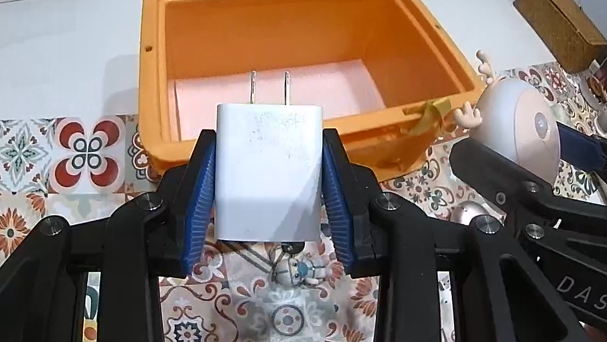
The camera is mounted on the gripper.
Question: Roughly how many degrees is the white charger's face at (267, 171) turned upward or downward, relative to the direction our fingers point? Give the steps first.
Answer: Normal (right, down, forward): x=0.16, y=-0.04, z=-0.99
Fingers: x=-0.11, y=-0.58, z=0.81
Result: up by 37 degrees

